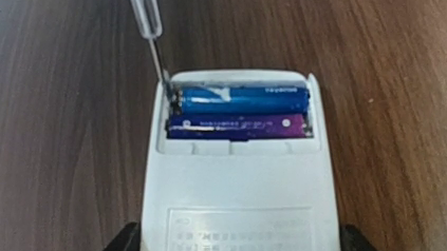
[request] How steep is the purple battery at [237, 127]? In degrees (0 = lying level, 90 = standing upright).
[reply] 32°
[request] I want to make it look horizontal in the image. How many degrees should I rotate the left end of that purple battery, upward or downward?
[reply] 0°
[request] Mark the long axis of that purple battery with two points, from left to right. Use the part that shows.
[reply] [167, 127] and [307, 126]
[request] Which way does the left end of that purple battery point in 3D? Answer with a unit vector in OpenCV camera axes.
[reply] [-1.00, 0.00, 0.03]
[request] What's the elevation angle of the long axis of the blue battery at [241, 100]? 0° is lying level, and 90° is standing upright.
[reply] 31°
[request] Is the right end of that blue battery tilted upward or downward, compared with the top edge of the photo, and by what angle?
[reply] 0°
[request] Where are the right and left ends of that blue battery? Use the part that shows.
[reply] [308, 100] and [174, 99]
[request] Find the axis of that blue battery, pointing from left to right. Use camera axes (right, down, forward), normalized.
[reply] [1.00, 0.01, -0.04]
